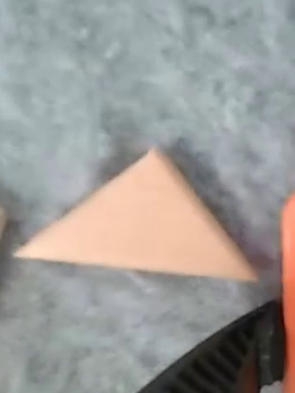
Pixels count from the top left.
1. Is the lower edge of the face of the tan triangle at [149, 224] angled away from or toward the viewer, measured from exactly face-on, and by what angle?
Away by 11 degrees
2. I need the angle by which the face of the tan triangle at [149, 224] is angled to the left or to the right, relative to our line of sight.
Left by 10 degrees
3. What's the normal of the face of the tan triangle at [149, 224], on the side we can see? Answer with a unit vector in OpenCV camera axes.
x=-0.18, y=0.13, z=-0.98
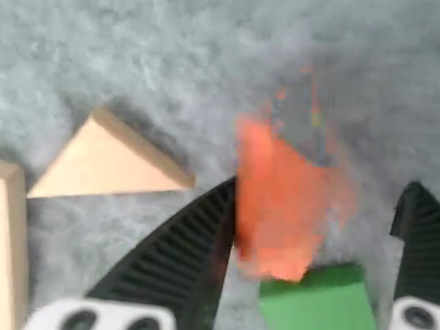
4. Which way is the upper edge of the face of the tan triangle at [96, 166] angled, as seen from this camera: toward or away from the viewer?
Toward
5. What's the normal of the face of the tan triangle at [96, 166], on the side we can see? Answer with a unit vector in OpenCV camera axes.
x=-0.13, y=0.46, z=-0.88
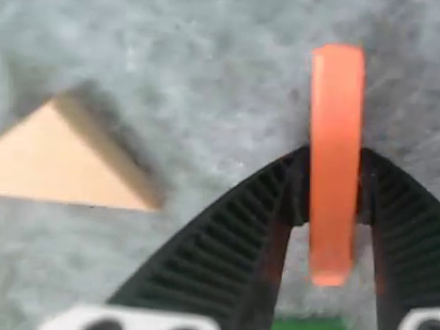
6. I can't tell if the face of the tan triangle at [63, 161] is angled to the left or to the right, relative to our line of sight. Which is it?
Left
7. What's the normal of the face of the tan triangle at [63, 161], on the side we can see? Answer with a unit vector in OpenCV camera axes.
x=-0.15, y=0.46, z=-0.88
